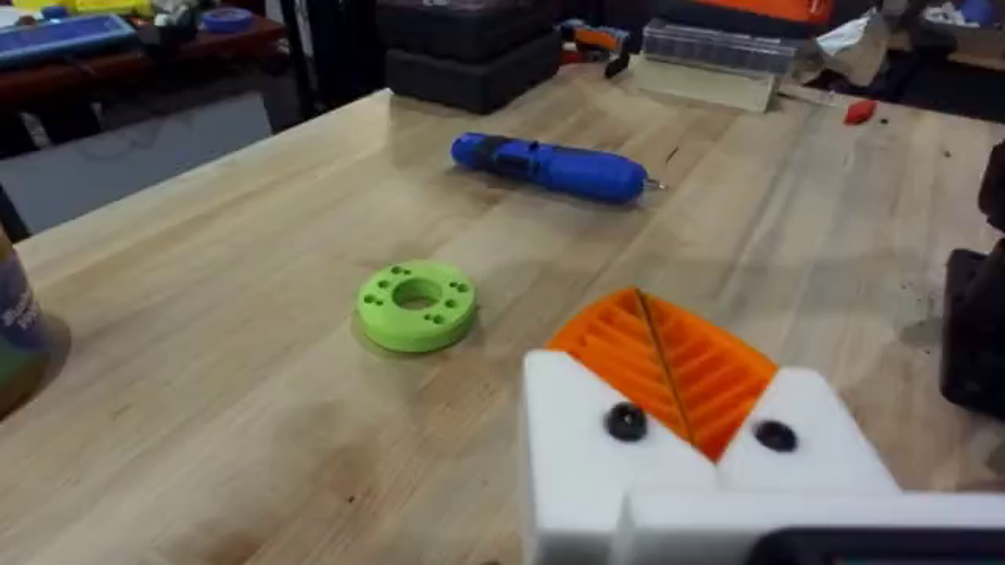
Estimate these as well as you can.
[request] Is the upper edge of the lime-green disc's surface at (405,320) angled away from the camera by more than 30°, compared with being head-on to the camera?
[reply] Yes
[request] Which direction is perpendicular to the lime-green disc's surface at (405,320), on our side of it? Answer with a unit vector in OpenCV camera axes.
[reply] x=0.01, y=-0.78, z=-0.62
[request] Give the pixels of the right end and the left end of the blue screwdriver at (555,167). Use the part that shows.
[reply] (661,190) and (453,145)
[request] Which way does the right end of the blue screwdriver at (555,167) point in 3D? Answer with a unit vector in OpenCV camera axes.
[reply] x=0.89, y=0.28, z=-0.36
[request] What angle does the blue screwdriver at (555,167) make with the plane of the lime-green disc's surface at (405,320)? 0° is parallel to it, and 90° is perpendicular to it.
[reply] 1°
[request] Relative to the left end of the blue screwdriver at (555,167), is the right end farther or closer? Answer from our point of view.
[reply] Closer
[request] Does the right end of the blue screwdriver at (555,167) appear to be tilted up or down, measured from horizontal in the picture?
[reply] Down
